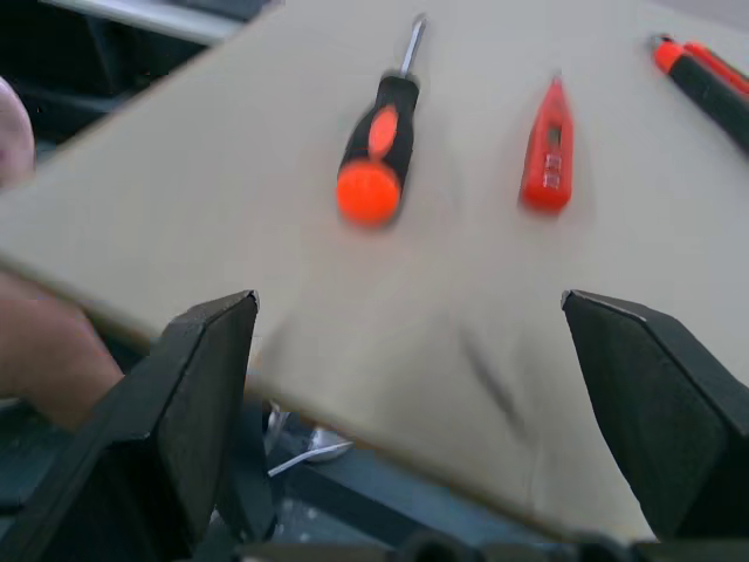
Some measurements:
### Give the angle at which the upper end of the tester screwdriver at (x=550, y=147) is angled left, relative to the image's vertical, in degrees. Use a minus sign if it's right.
-4

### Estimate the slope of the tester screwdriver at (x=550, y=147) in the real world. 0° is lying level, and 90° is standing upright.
0 degrees.

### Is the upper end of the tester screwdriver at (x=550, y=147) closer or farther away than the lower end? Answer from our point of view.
Farther away.

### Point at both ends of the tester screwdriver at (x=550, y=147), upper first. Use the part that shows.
(x=555, y=76) and (x=545, y=213)

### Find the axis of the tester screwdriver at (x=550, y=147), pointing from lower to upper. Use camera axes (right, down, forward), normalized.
x=0.28, y=-0.74, z=0.61

